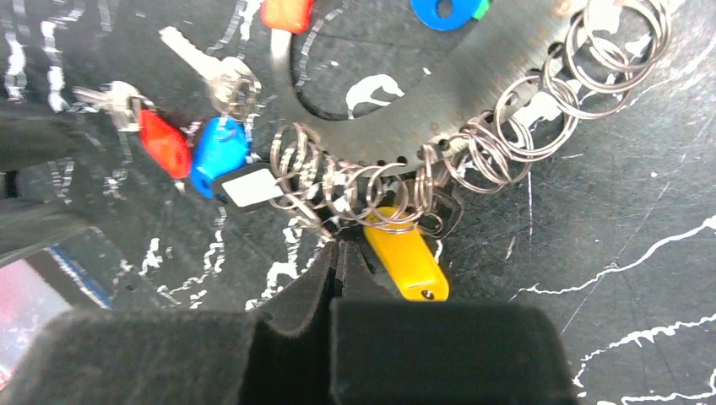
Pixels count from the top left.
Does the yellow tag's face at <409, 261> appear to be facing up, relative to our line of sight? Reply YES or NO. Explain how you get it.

Normal (right, down, forward): [-0.39, 0.40, -0.83]
Result: NO

